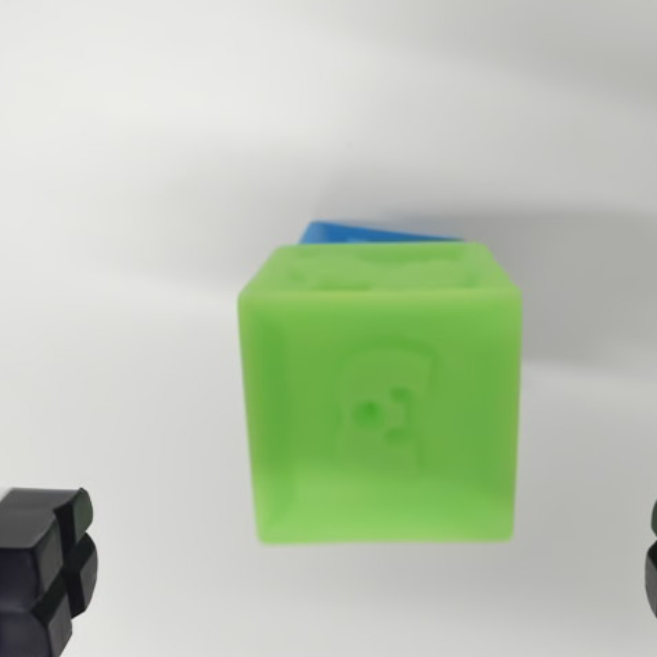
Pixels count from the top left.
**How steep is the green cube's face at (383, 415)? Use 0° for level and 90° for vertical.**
2°

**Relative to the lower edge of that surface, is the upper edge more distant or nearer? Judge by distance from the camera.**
nearer

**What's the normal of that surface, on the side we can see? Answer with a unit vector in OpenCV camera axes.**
x=-0.07, y=0.28, z=-0.96

